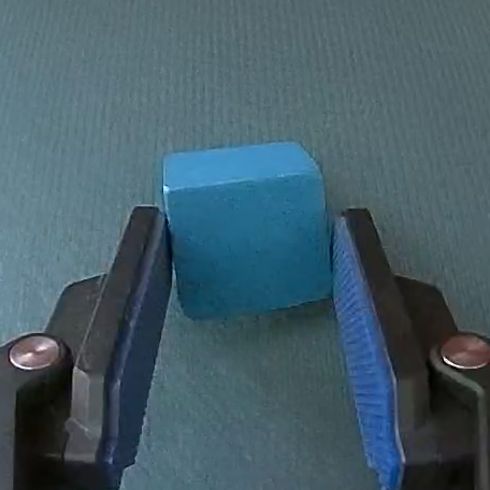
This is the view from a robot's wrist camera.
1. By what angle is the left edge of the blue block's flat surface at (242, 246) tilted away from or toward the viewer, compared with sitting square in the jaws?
Toward by 5 deg
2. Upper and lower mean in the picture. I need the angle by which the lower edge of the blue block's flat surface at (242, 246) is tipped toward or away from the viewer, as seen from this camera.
Away by 20 deg
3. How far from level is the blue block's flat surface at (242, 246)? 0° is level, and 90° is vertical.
47 deg
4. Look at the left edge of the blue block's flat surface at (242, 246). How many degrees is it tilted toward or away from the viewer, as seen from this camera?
Toward by 4 deg
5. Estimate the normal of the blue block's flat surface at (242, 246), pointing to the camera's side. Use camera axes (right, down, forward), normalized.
x=0.08, y=0.34, z=-0.94
